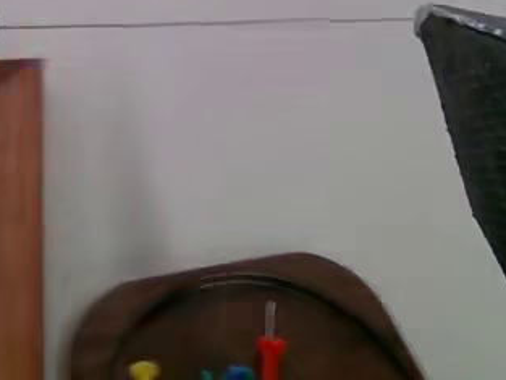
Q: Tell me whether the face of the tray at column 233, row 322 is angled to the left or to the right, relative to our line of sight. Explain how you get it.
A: Normal (right, down, forward): x=0.22, y=-0.56, z=-0.80
Result: right
